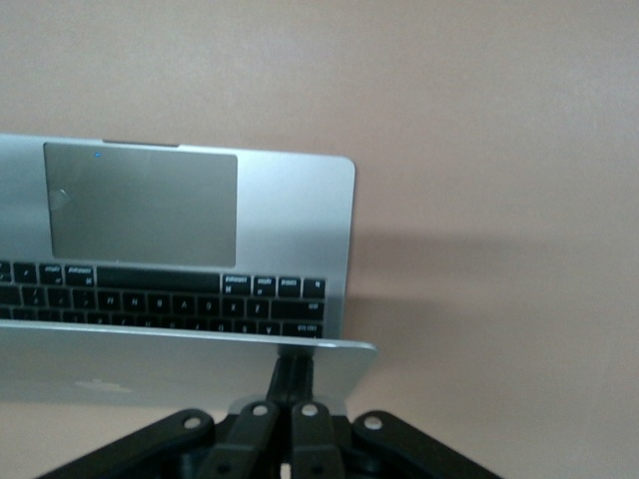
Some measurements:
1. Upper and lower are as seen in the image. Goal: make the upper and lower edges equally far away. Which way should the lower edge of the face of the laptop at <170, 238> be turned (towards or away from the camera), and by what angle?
Turn it towards the camera by 12°
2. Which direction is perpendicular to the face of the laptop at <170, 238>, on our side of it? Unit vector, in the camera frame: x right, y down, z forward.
(0.02, 0.21, -0.98)
